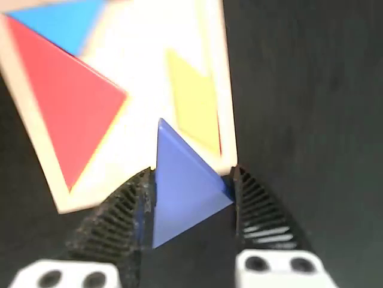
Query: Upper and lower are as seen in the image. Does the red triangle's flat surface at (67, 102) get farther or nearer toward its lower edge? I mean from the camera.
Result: Farther.
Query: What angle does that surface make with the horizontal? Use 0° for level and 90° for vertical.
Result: 1 degree.
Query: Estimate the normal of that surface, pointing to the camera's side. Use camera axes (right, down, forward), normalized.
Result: [0.27, 0.35, -0.90]
